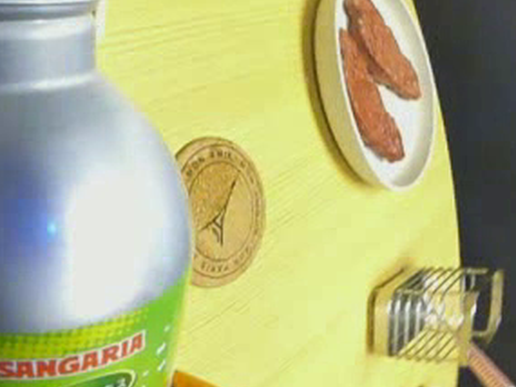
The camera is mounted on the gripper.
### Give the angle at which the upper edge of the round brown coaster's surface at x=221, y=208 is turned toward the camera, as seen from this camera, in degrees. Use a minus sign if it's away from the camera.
-4

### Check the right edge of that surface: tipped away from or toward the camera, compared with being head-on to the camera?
away from the camera

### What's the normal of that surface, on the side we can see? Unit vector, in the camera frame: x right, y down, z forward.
[0.79, -0.07, -0.61]

